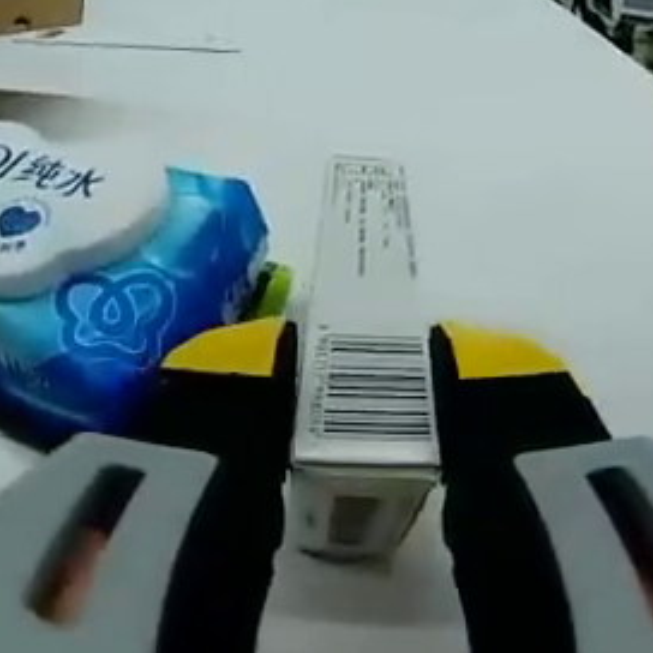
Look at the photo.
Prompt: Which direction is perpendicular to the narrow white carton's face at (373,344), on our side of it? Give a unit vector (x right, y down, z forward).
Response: x=0.03, y=-0.67, z=-0.74

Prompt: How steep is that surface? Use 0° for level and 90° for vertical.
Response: 2 deg.

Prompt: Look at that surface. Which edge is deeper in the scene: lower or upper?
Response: Upper.

